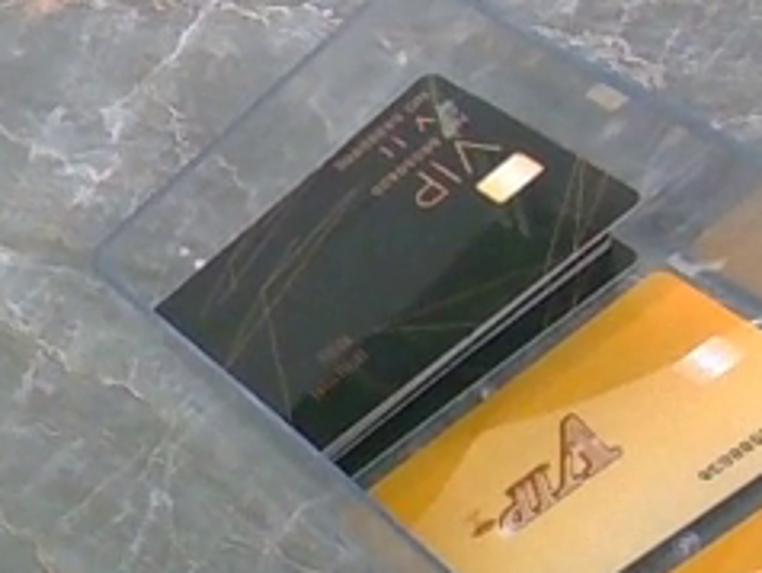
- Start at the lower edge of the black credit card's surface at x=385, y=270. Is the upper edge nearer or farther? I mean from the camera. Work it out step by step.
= Normal (right, down, forward): x=-0.21, y=-0.56, z=-0.80
Result: farther
